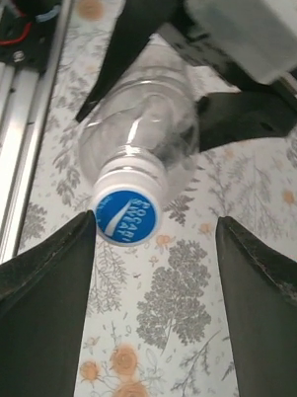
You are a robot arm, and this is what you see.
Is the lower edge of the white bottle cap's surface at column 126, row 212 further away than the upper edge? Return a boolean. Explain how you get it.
Normal (right, down, forward): (0.00, 0.49, -0.87)
Result: true

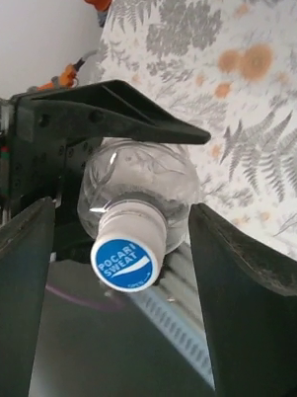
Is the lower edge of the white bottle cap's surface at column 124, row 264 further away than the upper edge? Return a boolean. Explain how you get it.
Normal (right, down, forward): (-0.17, 0.43, -0.89)
Result: true

